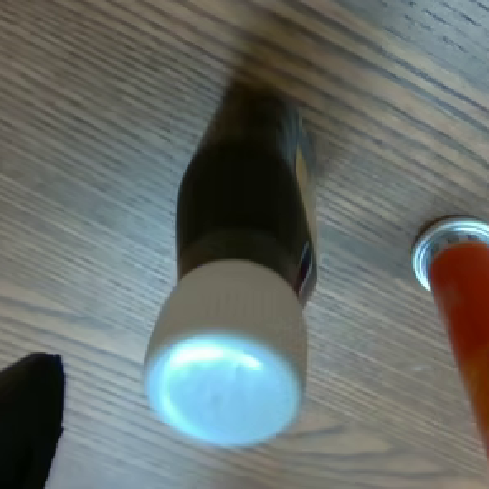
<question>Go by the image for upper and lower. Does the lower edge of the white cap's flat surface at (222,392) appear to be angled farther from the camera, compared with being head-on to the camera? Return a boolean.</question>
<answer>true</answer>
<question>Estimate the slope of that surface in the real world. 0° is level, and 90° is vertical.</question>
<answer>2 deg</answer>
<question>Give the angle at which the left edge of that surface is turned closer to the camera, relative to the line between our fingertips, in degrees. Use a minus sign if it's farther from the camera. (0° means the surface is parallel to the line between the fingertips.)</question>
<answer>-3</answer>
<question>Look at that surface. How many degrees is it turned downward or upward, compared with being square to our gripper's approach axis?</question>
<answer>upward by 2 deg</answer>
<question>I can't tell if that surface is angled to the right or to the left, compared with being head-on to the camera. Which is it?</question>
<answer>to the left</answer>
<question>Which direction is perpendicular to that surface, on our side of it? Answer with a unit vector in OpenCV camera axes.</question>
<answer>[-0.12, 0.49, -0.86]</answer>
